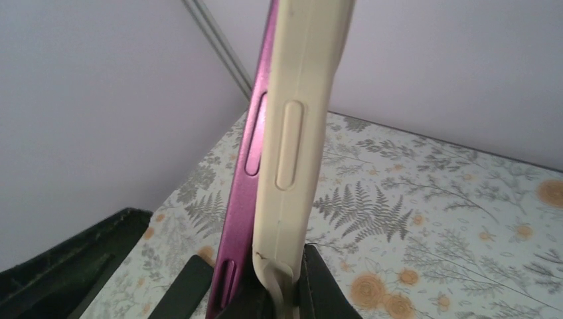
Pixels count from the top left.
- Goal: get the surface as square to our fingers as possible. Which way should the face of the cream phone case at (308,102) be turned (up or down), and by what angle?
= Turn it down by 7°
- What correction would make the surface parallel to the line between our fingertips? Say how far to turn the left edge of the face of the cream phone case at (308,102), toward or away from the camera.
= Turn it away from the camera by 2°
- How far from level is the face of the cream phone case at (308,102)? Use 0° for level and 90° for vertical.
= 61°
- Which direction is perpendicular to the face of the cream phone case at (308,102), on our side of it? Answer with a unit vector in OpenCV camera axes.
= [-0.01, 0.31, -0.95]
